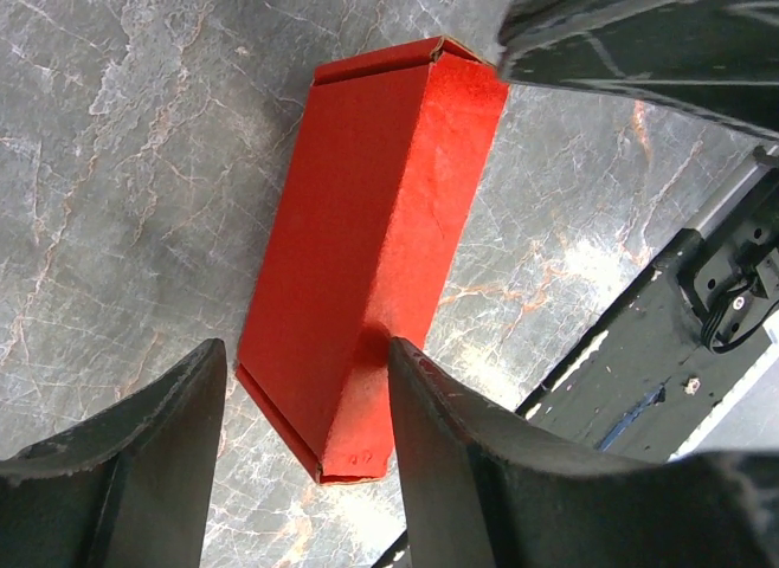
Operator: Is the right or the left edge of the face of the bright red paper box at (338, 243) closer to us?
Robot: right
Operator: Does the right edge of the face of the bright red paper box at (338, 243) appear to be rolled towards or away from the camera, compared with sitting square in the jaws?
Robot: towards
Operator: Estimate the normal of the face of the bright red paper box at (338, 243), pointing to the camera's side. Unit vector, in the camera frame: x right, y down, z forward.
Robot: [-0.78, -0.16, -0.60]
